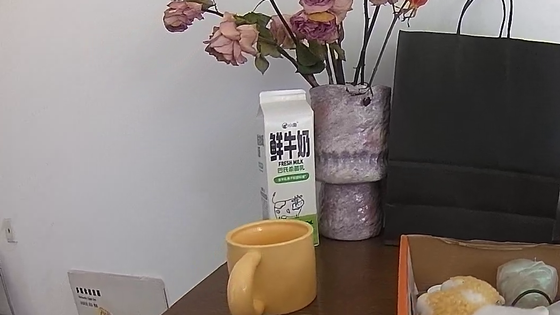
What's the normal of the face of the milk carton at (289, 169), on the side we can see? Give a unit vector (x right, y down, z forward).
[0.21, 0.07, -0.98]
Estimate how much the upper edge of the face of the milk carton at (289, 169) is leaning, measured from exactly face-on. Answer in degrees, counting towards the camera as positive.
6
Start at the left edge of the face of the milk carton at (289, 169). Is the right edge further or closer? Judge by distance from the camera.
further
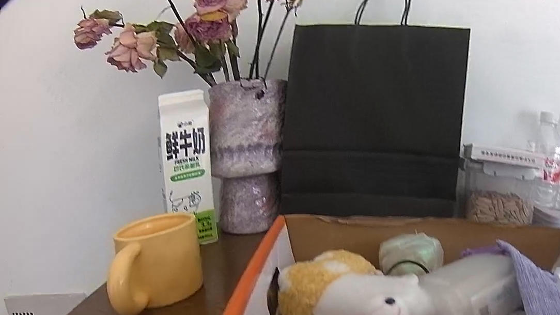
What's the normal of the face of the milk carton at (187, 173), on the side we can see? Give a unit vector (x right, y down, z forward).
[0.37, 0.04, -0.93]
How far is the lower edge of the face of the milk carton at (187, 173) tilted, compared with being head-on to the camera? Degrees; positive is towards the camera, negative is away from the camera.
-3
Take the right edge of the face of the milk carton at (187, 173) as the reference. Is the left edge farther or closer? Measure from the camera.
closer
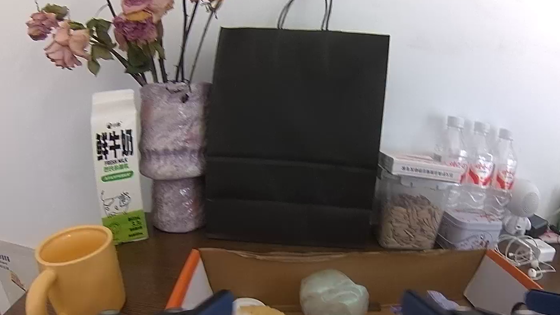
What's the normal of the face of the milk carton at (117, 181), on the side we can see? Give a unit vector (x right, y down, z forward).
[0.54, 0.14, -0.83]
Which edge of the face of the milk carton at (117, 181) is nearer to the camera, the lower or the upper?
upper
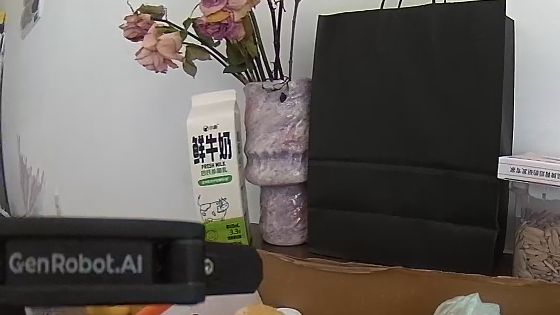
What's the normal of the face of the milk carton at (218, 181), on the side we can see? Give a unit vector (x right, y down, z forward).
[-0.02, 0.09, -1.00]
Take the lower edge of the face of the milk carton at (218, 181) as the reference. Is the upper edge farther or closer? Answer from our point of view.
closer
